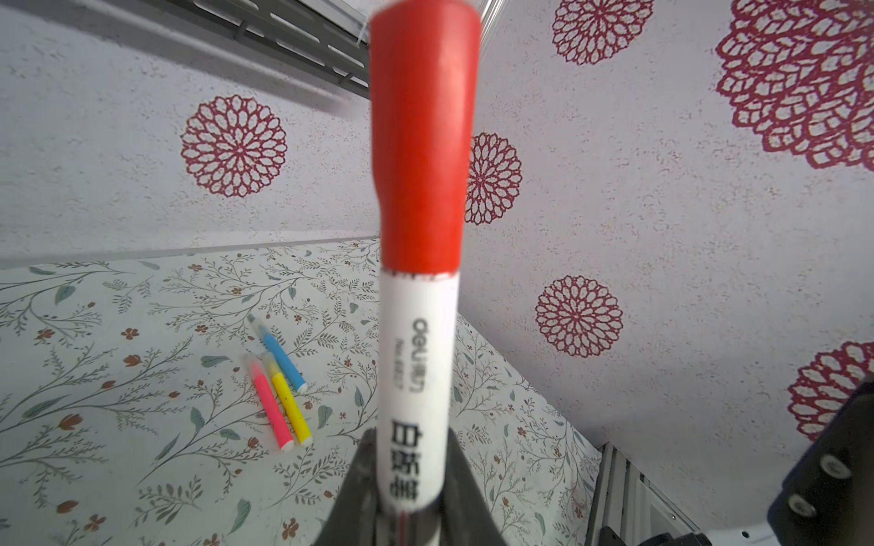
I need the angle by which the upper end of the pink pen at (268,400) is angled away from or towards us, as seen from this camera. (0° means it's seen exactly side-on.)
Away by 28°
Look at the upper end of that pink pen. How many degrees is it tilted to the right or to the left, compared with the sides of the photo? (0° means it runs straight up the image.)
Left by 22°
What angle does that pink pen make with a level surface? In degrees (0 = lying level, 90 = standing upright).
1°
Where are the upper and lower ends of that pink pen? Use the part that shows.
(249,352) and (288,449)
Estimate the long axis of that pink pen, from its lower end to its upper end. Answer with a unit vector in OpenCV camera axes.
[-0.63, -0.63, 0.45]
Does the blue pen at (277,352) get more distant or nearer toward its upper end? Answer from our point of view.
More distant
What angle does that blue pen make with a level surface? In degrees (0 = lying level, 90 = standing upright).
4°
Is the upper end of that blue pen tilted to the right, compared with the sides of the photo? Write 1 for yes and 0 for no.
0
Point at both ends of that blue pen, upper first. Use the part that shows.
(249,313) and (304,391)
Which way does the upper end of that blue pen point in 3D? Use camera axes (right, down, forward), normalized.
[-0.73, -0.58, 0.37]
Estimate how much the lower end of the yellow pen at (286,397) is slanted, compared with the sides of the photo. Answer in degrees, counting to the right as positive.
25
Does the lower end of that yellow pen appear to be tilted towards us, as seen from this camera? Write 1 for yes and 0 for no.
1
